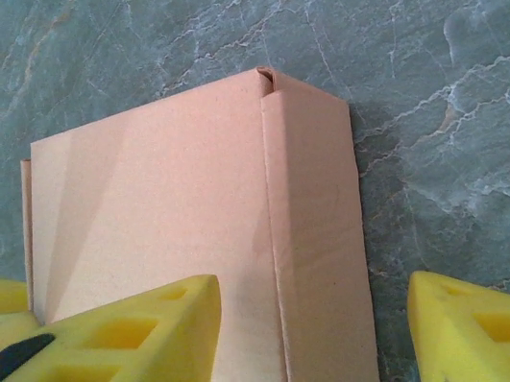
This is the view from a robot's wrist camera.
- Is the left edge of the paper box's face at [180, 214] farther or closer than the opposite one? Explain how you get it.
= Normal (right, down, forward): [-0.65, 0.05, -0.75]
Result: Farther.
